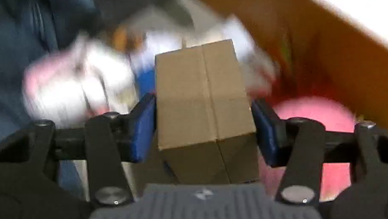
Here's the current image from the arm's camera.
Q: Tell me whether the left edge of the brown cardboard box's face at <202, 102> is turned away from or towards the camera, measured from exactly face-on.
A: Away from the camera
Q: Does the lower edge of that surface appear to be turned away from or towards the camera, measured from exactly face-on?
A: Towards the camera
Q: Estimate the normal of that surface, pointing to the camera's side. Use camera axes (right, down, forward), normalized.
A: (-0.22, -0.55, -0.81)
